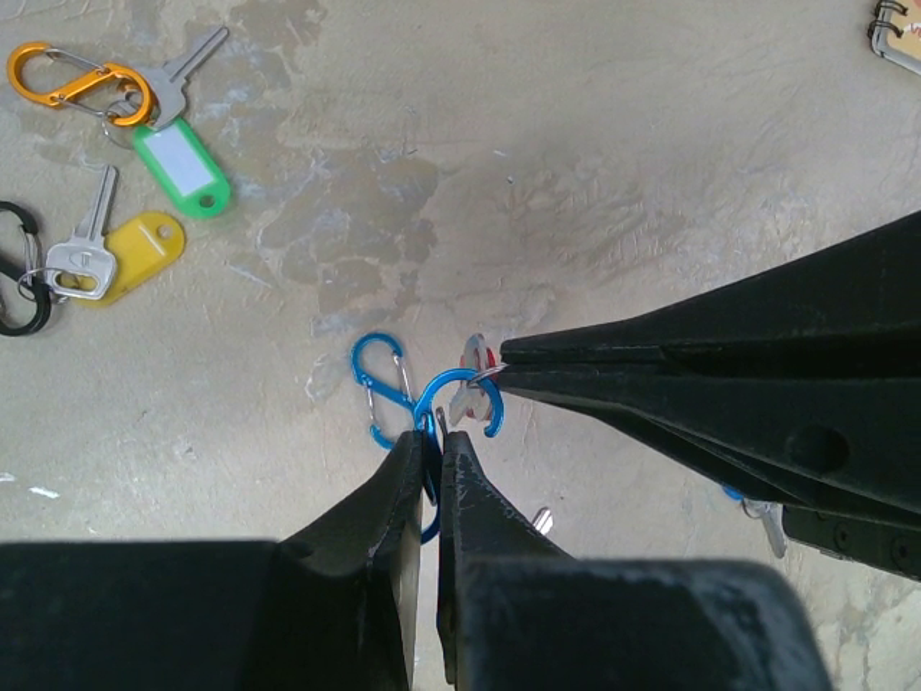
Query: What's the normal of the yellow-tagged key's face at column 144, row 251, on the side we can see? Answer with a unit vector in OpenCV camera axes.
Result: [0.26, -0.01, -0.97]
